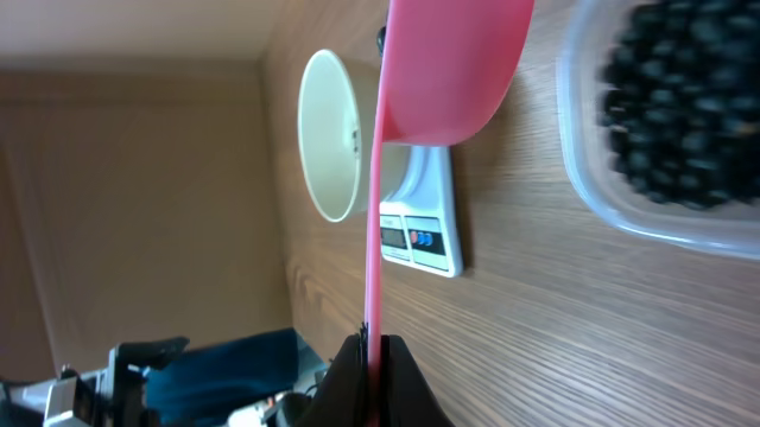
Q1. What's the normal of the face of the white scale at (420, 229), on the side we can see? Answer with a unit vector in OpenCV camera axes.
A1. [-0.87, 0.24, -0.44]

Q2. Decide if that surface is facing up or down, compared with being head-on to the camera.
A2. down

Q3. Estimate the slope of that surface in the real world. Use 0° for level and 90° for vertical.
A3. 6°

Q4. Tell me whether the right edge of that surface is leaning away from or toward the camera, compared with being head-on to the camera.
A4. toward

